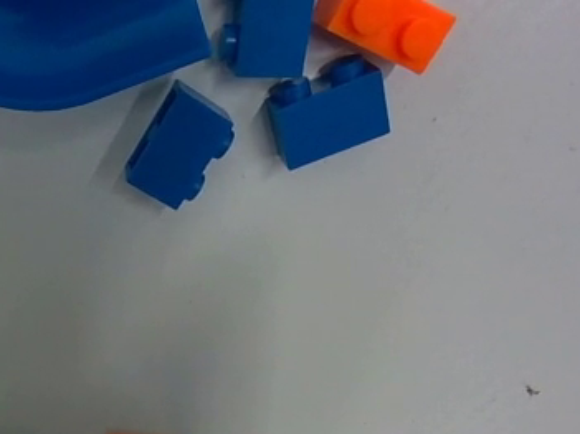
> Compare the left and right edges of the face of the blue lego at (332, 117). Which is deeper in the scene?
Right
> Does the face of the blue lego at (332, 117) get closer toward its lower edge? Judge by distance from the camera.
No
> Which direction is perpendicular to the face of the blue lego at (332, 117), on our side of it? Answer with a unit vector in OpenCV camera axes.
x=0.19, y=0.36, z=-0.91
